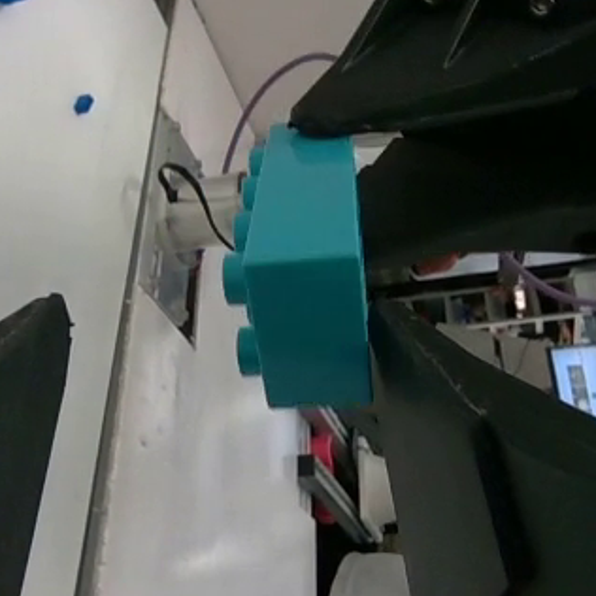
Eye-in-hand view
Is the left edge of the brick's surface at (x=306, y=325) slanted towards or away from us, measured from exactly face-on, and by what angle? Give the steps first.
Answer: Normal (right, down, forward): (-0.04, 0.54, -0.84)
Result: Away from us by 2 deg
